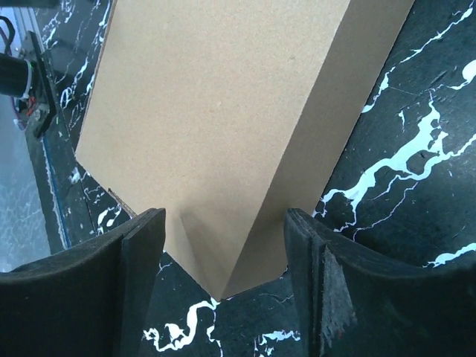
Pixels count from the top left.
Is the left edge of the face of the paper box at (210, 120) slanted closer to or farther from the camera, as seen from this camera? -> Farther from the camera
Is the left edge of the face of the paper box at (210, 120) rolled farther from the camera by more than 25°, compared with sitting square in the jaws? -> Yes
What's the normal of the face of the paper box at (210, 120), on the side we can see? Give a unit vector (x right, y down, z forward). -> [-0.59, -0.05, -0.80]
